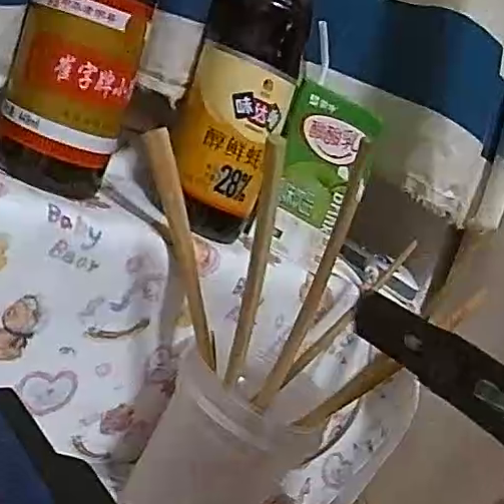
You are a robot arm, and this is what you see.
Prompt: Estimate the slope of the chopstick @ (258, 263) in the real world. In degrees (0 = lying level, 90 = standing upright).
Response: 66°

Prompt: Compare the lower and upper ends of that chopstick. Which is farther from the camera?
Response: Lower

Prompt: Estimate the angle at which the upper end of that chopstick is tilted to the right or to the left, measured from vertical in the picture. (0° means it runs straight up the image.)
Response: Right by 10°

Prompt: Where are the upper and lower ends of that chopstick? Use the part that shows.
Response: (275, 135) and (228, 388)

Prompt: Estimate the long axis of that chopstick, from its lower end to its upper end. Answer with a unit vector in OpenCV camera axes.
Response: (0.16, -0.86, -0.49)

